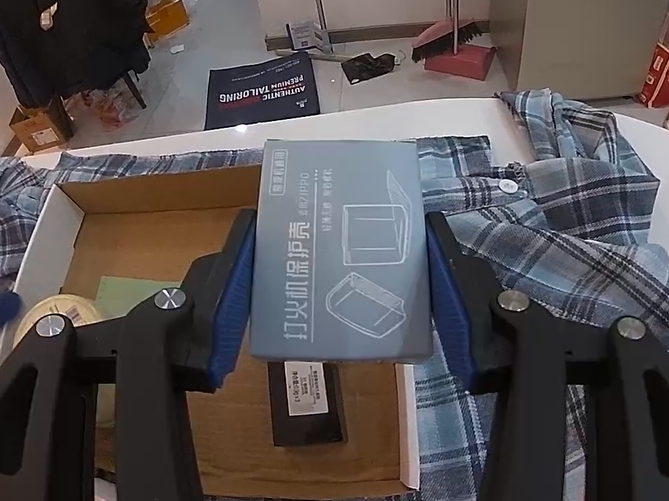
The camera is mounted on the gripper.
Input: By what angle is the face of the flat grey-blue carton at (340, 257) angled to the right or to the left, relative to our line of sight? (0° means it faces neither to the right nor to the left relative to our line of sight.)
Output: 0°
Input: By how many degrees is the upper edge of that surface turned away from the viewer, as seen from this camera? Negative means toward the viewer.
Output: 13
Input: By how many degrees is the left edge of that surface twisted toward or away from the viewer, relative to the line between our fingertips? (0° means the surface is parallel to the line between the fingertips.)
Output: Away from the viewer by 1°
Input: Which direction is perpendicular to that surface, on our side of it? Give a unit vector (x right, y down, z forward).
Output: x=-0.02, y=-0.25, z=-0.97
